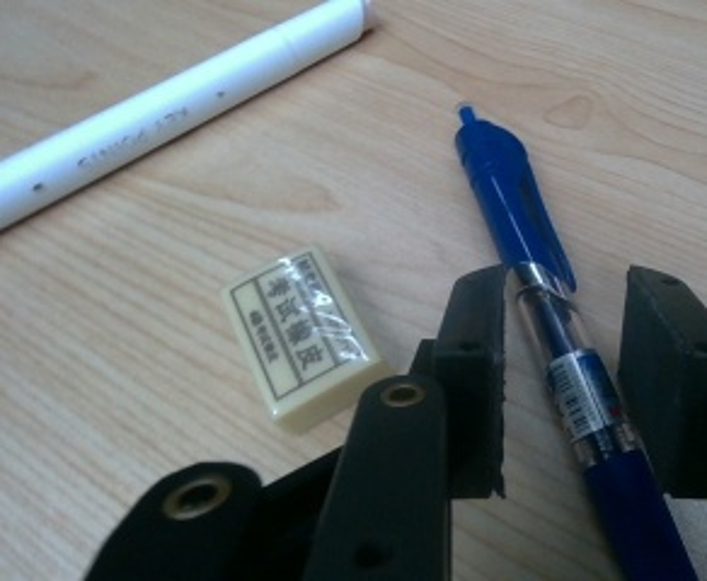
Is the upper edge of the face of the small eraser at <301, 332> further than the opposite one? Yes.
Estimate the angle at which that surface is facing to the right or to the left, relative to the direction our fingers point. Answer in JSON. {"direction": "left", "degrees": 1}
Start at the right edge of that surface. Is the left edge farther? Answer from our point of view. Yes.
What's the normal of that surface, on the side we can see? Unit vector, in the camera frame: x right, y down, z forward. [-0.26, -0.46, -0.85]
